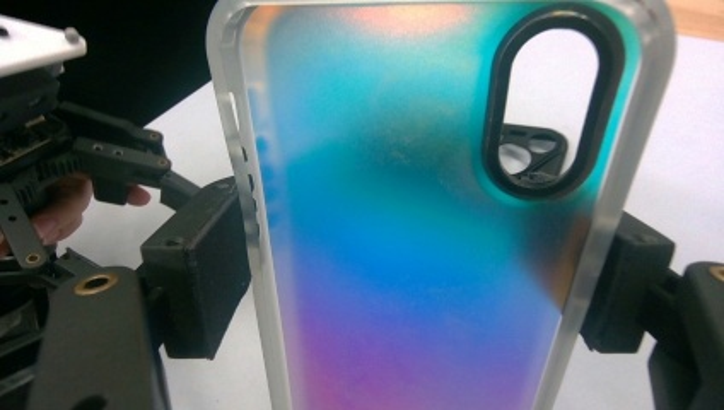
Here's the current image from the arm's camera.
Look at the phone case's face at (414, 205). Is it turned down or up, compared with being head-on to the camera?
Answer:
Down
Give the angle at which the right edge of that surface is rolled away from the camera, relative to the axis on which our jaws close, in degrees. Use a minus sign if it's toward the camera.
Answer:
-8
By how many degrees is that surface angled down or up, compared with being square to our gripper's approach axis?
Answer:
6° down
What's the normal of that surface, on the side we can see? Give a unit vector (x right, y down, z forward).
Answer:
(-0.13, 0.39, -0.91)
